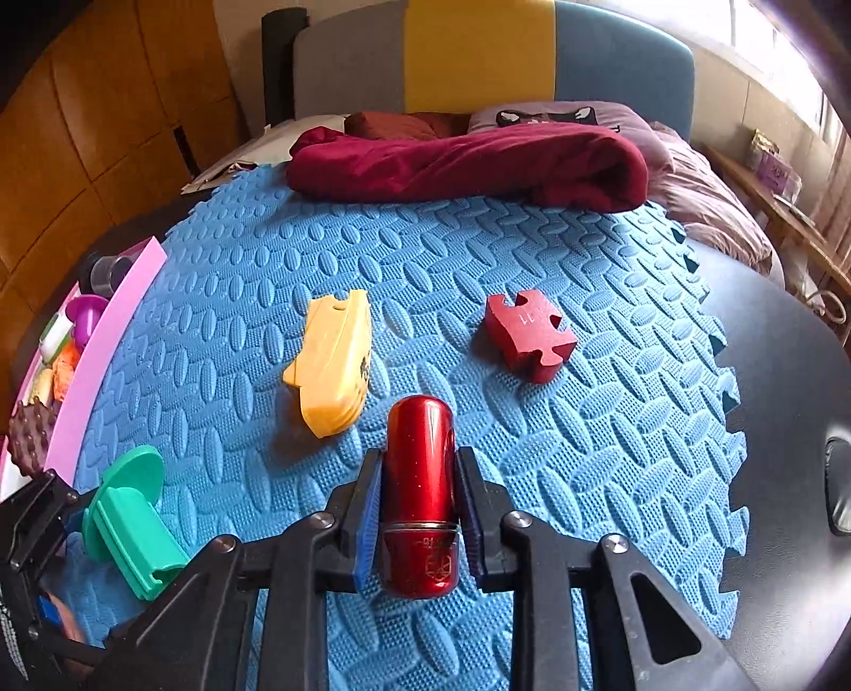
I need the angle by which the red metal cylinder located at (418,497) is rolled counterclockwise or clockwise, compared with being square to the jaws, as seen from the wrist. 1 deg clockwise
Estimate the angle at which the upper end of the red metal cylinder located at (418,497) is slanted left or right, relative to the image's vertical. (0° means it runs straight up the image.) 1 deg right
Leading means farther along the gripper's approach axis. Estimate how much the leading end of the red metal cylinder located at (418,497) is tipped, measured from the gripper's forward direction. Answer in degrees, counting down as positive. -46
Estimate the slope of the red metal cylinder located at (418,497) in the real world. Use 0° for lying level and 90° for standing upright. 4 deg
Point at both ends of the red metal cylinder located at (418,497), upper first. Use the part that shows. (420,395) and (416,598)
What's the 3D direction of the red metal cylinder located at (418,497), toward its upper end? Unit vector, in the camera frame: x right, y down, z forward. x=0.00, y=-0.83, z=0.55
